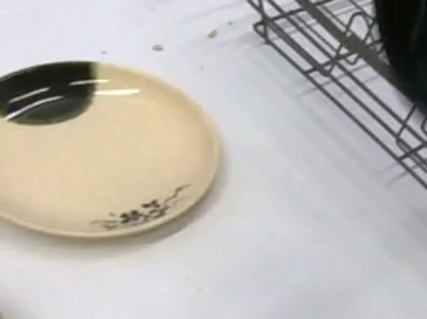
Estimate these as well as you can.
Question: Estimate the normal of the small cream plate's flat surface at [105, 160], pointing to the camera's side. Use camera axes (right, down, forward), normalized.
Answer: [0.02, -0.63, -0.77]

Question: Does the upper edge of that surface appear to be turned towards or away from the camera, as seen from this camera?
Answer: away

